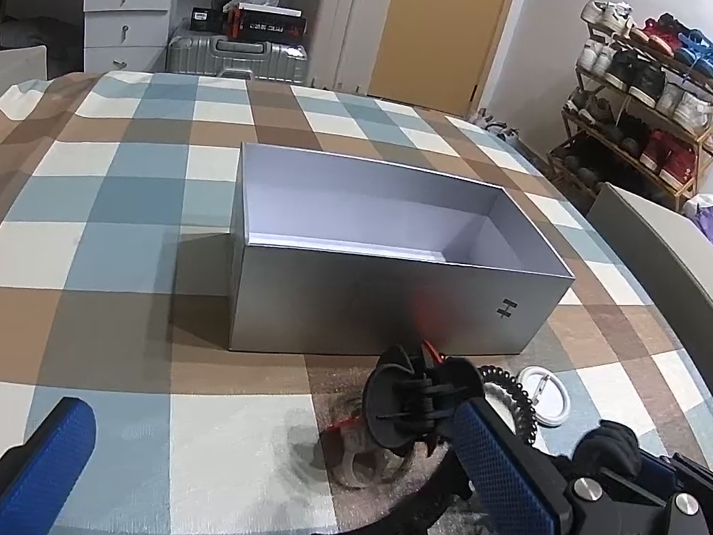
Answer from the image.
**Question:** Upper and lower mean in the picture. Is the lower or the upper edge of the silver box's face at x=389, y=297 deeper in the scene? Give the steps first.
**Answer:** Normal (right, down, forward): x=0.21, y=0.65, z=-0.73
Result: the lower edge

